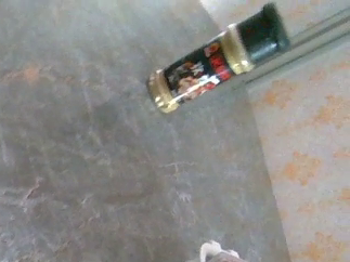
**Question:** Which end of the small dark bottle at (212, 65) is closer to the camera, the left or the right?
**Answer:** The right end.

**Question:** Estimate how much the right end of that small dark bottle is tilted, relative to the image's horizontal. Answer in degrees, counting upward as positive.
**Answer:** 29

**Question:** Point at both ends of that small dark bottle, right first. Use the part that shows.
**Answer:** (283, 26) and (152, 98)

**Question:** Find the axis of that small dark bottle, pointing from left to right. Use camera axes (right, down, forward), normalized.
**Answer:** [0.87, -0.40, -0.28]

